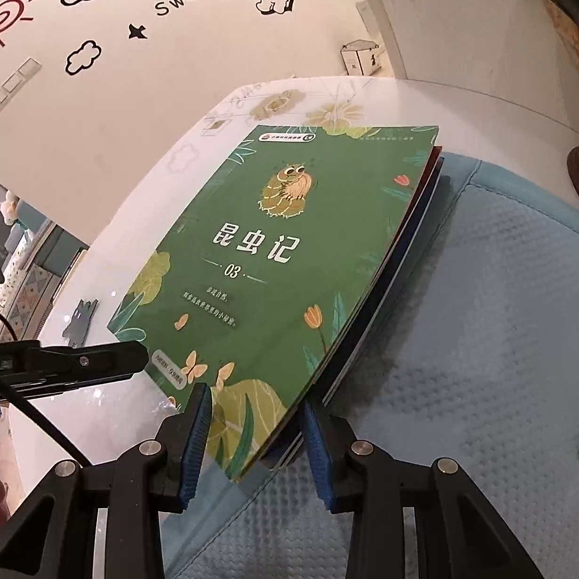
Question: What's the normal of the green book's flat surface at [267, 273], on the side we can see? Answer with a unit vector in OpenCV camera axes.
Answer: [-0.38, -0.49, -0.78]

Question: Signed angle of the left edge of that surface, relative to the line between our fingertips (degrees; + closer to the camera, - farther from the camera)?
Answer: -29

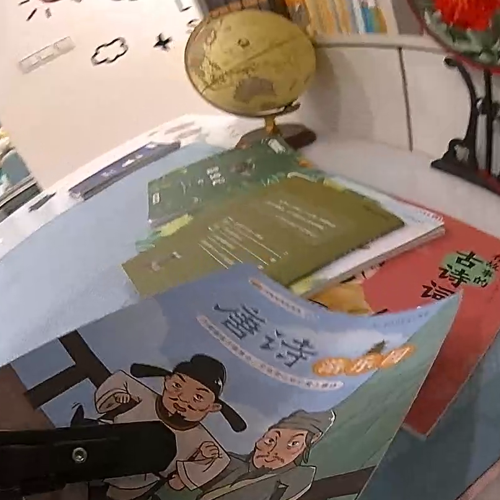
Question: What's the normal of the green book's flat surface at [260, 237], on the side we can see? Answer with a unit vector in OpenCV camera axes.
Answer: [-0.28, -0.81, -0.51]

